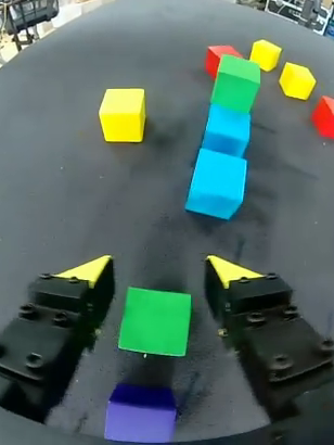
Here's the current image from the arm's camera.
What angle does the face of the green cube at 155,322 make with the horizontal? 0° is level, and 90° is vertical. 5 degrees
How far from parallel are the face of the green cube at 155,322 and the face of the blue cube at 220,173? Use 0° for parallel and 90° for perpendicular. 6 degrees
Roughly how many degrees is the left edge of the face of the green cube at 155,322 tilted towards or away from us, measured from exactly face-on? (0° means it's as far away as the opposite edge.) 0 degrees
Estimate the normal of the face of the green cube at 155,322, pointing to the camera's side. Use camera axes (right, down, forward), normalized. [0.05, -0.44, -0.90]
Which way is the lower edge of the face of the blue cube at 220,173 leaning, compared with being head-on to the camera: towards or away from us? towards us
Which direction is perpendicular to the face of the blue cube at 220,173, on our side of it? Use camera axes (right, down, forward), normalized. [0.02, -0.35, -0.94]
